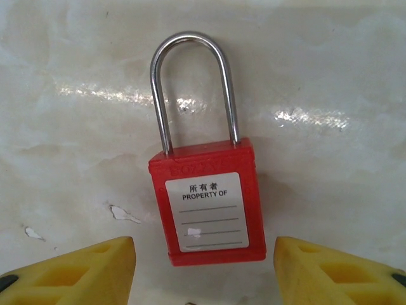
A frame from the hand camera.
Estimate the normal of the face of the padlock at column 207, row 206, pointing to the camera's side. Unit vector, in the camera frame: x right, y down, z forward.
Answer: x=-0.13, y=0.23, z=-0.96
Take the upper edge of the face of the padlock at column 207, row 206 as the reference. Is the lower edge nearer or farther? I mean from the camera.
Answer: Farther
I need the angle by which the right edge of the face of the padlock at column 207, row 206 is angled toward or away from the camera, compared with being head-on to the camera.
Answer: 7 degrees toward
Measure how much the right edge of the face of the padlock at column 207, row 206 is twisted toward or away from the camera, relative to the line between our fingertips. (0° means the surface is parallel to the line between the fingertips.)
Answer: 8 degrees toward
